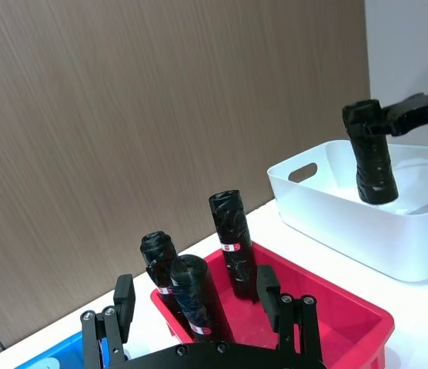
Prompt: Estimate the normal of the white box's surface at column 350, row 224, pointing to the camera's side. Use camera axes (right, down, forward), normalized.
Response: [-0.84, 0.43, -0.33]

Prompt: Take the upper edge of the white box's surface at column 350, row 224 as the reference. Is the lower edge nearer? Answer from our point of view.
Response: nope

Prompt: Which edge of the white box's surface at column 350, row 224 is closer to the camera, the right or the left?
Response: right

